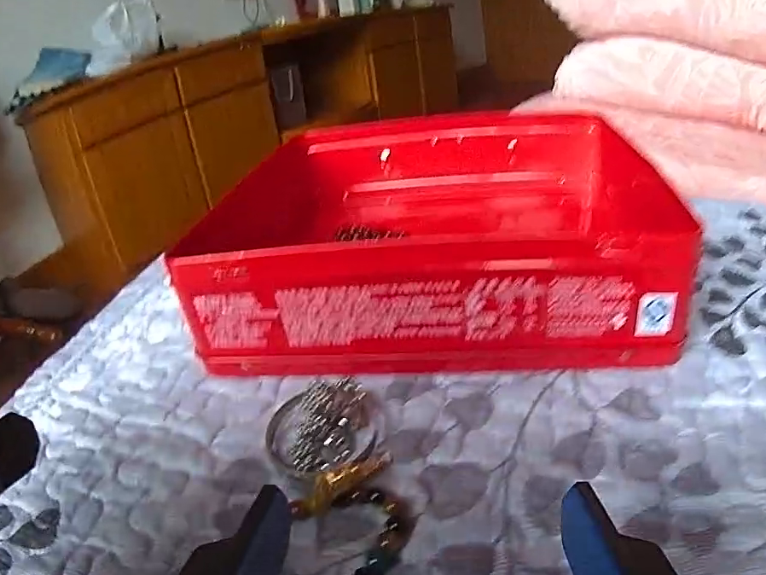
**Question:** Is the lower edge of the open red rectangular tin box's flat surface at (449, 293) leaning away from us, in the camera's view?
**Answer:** Yes

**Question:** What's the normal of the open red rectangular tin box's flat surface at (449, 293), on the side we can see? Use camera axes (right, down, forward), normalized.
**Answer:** x=-0.15, y=0.51, z=-0.84

